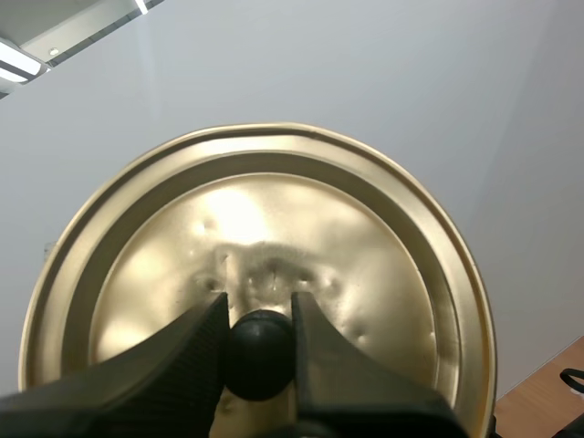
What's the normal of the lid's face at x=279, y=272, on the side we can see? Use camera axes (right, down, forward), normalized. x=-0.04, y=-0.19, z=-0.98
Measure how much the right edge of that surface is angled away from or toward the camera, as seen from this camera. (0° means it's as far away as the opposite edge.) 4 degrees toward.
